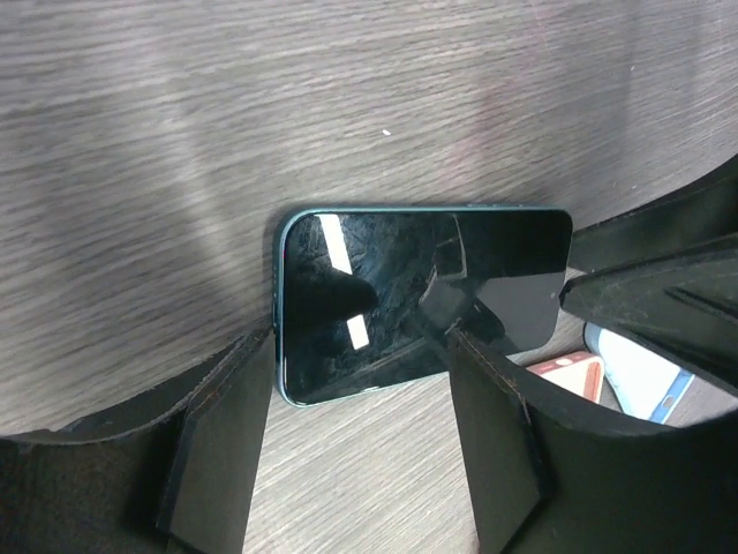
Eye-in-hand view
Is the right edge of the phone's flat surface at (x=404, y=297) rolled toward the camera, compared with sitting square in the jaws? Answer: no
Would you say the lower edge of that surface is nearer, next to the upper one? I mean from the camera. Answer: no
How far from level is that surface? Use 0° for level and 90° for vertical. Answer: 2 degrees
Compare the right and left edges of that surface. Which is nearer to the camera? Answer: left
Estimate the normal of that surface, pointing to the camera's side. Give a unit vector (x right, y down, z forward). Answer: x=0.51, y=0.26, z=-0.82
